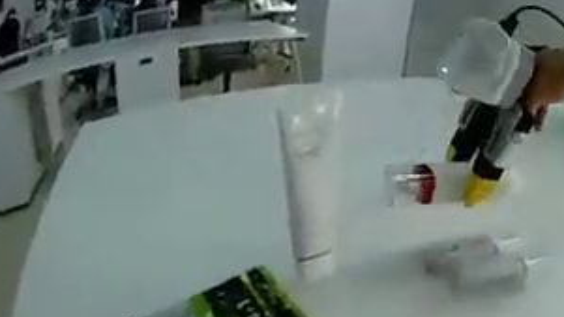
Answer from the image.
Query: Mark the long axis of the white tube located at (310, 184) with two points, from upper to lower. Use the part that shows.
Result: (309, 90) and (317, 278)
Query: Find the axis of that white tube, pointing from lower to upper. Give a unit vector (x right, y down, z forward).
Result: x=-0.06, y=-0.93, z=-0.37
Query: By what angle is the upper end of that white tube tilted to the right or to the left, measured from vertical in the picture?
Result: Left by 2 degrees.
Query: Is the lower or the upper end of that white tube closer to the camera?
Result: Upper.
